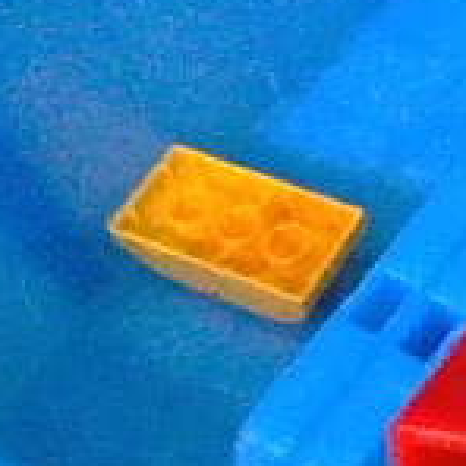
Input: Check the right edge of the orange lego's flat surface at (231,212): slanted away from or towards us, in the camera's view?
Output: towards
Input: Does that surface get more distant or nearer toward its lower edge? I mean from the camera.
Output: nearer
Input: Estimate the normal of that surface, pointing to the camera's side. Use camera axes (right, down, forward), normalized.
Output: x=-0.36, y=-0.44, z=-0.82
